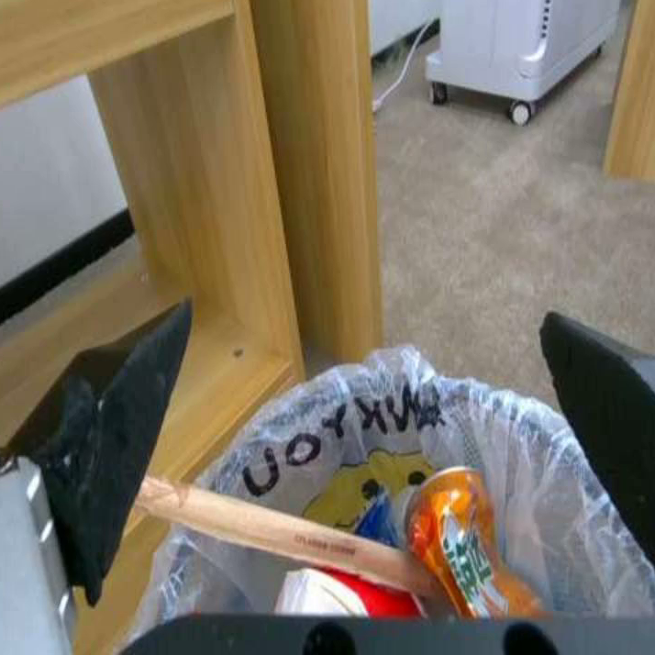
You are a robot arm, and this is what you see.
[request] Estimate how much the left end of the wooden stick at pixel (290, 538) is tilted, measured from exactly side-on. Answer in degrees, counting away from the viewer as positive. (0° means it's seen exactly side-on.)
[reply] -13
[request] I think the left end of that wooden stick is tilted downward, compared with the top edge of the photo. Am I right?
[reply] no
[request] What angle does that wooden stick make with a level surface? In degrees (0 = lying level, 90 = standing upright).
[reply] 29 deg
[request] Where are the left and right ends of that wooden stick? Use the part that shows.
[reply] (137, 493) and (442, 582)
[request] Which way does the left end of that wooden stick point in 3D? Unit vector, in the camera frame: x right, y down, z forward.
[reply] [-0.94, -0.28, -0.20]
